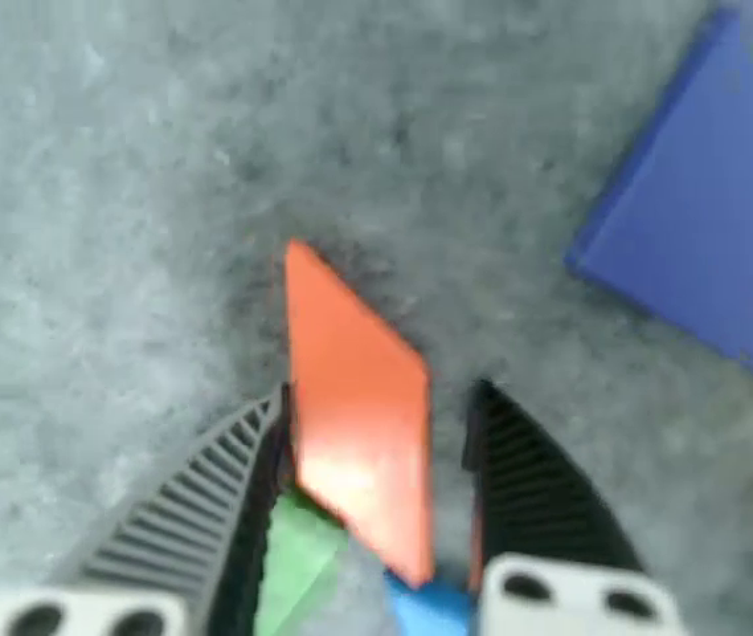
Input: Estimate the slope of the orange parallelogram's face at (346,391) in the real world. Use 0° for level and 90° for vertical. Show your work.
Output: Normal (right, down, forward): x=-0.02, y=0.19, z=-0.98
Up: x=0.00, y=0.40, z=-0.92
Result: 12 degrees
